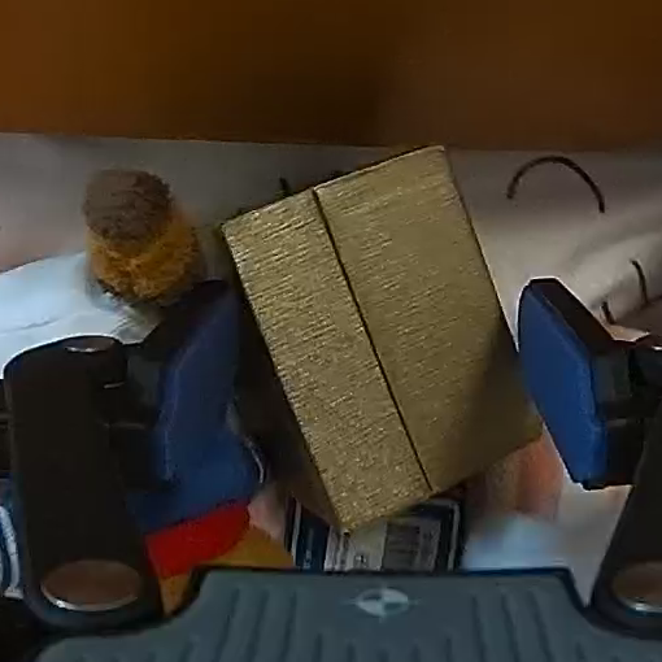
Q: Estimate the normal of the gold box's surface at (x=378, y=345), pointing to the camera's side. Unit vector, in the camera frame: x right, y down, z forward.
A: [0.28, -0.01, -0.96]
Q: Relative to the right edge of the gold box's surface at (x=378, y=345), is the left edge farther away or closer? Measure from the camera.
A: closer
